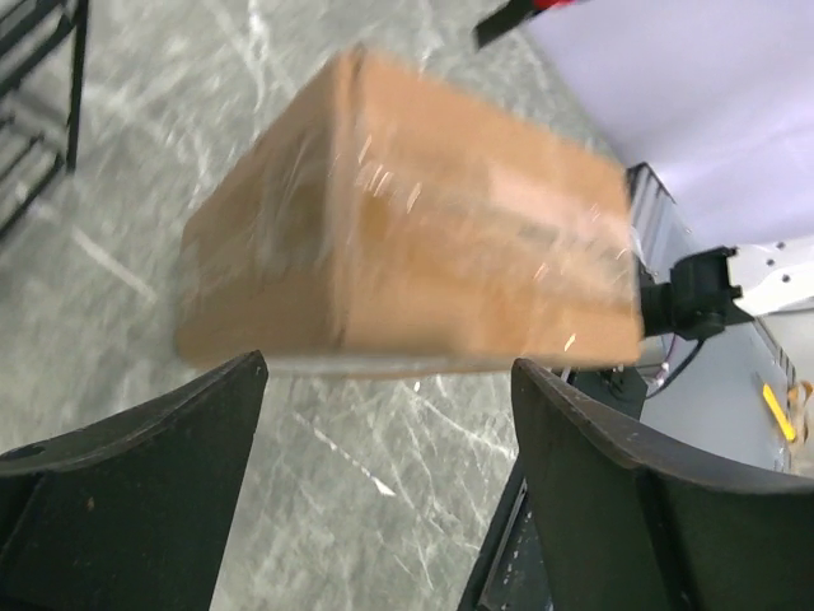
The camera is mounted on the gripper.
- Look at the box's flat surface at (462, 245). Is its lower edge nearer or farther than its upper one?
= nearer
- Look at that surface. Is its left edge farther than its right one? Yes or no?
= no
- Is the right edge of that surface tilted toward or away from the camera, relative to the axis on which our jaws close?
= away
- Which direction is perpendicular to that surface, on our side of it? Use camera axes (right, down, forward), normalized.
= (0.60, -0.15, -0.78)
